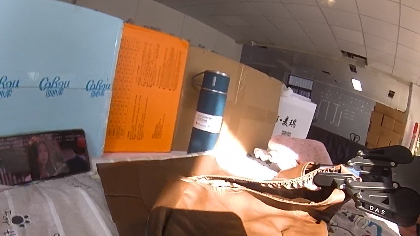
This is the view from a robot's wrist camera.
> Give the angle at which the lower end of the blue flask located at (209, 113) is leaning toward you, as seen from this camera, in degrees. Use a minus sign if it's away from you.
-5
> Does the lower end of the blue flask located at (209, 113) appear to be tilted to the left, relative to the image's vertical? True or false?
true
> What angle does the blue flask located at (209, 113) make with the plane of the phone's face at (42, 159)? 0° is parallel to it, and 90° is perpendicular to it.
27 deg
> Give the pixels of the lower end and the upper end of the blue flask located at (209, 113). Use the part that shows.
(199, 155) and (218, 71)
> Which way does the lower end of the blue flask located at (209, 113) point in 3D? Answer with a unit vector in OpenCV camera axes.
[-0.23, 0.97, 0.10]
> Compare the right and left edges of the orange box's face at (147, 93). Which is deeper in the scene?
right
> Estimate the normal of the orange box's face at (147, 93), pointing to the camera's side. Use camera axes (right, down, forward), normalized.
[0.66, 0.19, -0.73]
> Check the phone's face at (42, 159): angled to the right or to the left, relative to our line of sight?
right
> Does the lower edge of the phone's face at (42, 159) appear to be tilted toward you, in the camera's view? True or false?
true
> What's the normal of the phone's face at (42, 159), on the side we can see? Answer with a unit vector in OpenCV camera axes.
[0.88, -0.22, -0.42]
